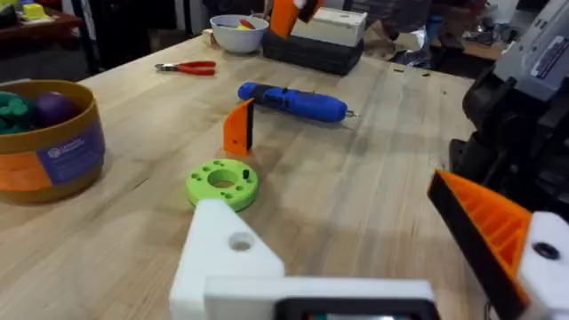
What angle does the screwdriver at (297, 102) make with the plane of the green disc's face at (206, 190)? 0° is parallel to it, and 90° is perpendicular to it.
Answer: 1 deg
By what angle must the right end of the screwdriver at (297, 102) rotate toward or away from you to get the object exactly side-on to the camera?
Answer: turn it away from me by 16 deg
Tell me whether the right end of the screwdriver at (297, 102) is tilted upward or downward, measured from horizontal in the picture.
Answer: down
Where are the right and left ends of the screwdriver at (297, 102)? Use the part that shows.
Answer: (356, 116) and (238, 88)
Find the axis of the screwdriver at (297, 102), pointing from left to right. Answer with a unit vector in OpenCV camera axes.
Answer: x=0.93, y=0.27, z=-0.25
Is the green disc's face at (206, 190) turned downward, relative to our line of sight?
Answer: nope
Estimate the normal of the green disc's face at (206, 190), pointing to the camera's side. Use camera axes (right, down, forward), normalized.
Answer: x=0.09, y=-0.80, z=-0.59
